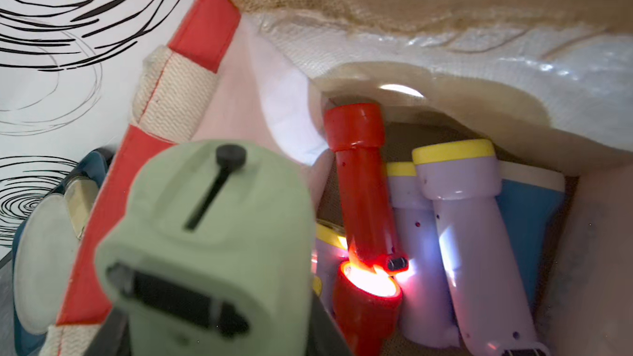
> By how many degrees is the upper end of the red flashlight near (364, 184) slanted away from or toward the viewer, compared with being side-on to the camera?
Away by 2 deg.
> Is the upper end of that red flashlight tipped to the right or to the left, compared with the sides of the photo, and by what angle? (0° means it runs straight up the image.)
Left by 10 deg.
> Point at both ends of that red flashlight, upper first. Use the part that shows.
(350, 104) and (379, 273)
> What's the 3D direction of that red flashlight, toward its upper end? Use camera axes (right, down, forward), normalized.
x=-0.11, y=-0.99, z=0.06
